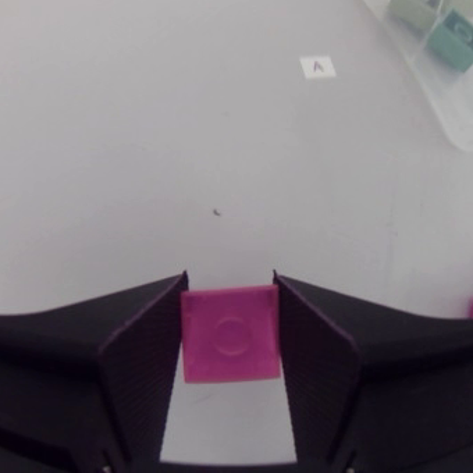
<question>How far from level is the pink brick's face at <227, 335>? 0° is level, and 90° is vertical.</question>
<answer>4 degrees</answer>
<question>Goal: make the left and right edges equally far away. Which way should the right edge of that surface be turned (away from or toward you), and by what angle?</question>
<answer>turn it 2 degrees away from me</answer>
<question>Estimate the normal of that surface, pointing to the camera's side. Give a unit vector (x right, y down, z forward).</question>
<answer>x=0.00, y=-0.09, z=-1.00</answer>
